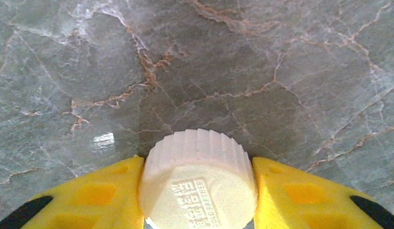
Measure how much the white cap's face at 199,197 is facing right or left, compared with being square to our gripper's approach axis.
1 deg left

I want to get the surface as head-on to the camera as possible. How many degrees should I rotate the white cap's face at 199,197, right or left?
turn it 1 deg right

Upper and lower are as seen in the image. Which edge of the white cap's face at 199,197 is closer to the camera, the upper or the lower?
upper

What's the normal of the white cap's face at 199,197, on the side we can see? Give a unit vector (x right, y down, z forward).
x=-0.03, y=0.53, z=-0.85

